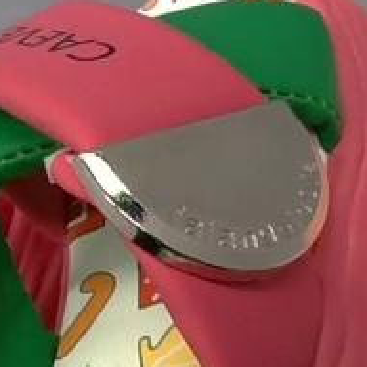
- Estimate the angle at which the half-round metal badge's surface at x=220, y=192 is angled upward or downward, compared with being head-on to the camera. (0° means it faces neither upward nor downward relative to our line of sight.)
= up by 40 degrees
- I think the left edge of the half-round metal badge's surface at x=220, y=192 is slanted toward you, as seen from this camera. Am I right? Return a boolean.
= true
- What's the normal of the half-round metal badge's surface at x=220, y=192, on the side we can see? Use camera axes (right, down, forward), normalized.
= x=0.32, y=-0.60, z=-0.73
